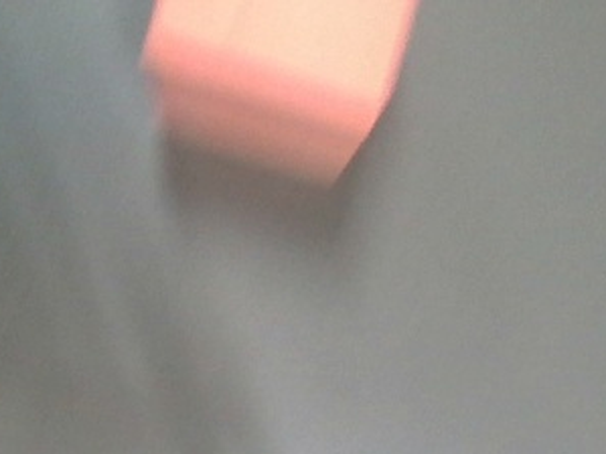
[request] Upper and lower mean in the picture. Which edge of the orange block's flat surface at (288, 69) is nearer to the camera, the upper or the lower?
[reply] Lower.
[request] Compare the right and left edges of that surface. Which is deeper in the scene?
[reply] Right.
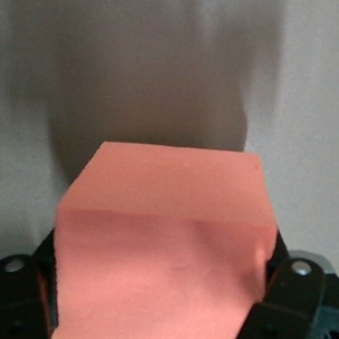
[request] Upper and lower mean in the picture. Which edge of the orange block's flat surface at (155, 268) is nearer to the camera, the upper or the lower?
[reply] Upper.
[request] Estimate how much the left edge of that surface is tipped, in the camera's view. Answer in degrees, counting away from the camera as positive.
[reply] 6
